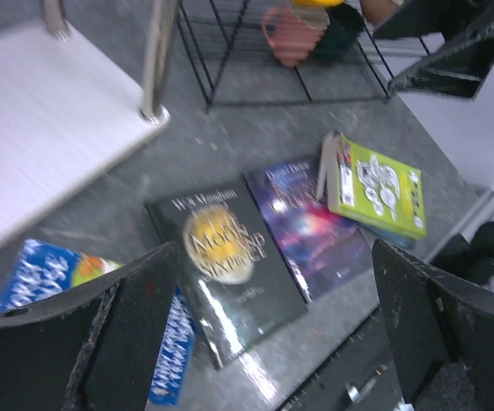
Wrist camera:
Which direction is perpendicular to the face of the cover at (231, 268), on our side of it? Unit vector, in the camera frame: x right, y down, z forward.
[0.47, -0.45, -0.76]
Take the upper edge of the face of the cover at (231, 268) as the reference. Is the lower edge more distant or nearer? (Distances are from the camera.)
nearer
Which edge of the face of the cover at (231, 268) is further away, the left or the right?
right
